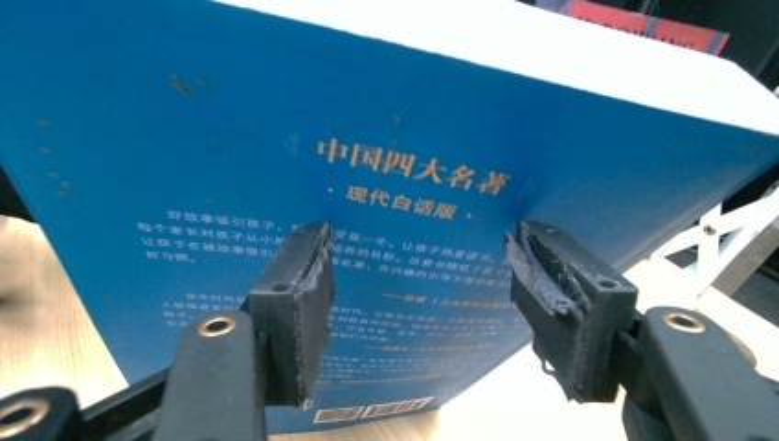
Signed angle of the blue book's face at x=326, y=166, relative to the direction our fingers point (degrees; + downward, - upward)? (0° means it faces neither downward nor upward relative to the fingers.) 30
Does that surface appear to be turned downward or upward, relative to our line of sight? down
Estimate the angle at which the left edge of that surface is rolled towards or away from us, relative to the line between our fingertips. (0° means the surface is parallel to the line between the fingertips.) 3° towards
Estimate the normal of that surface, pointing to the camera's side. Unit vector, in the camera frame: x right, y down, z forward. [0.06, 0.74, -0.68]
